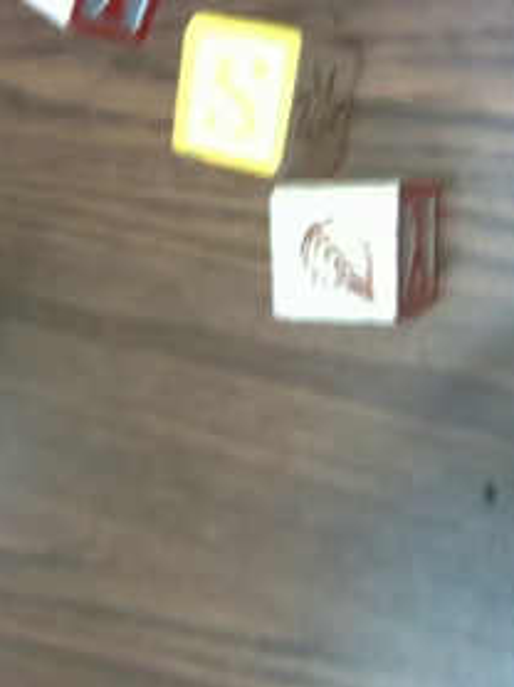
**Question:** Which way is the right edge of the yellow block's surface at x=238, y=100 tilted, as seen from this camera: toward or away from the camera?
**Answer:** Toward.

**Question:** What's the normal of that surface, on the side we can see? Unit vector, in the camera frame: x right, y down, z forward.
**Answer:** (-0.50, 0.18, -0.85)

